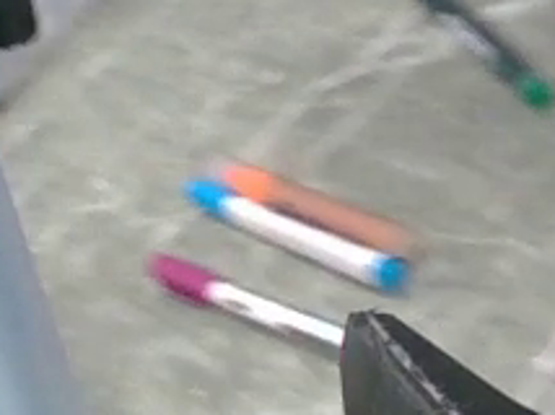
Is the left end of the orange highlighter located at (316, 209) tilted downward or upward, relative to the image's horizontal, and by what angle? 22 deg upward
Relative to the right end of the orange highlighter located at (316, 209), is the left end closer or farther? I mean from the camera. farther
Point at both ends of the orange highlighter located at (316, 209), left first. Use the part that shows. (221, 171) and (414, 247)
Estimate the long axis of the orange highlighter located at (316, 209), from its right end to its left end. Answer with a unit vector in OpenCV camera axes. x=-0.68, y=-0.28, z=0.68
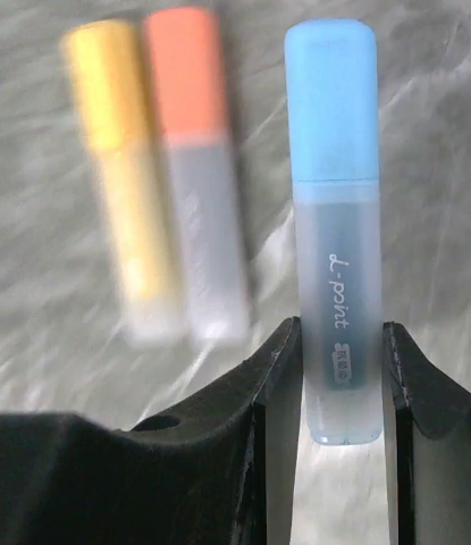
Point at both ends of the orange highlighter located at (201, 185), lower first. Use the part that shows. (221, 344) and (180, 7)
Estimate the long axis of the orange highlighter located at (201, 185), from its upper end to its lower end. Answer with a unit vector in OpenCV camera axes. x=0.11, y=0.98, z=0.17
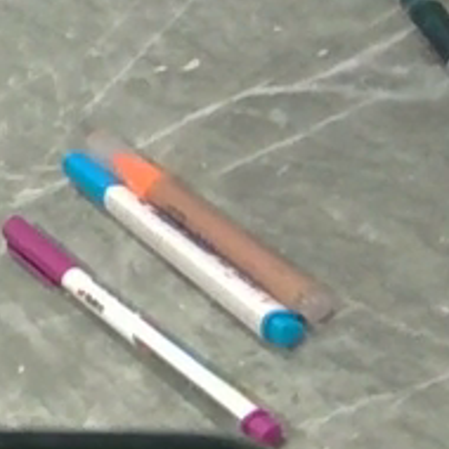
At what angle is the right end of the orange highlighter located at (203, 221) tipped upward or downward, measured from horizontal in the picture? 36 deg downward
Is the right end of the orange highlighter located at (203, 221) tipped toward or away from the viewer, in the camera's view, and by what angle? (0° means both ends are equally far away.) 36 deg toward the viewer
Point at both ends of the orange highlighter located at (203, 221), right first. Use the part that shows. (332, 314) and (87, 137)
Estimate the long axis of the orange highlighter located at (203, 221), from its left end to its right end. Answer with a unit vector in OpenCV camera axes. x=0.64, y=0.52, z=-0.57
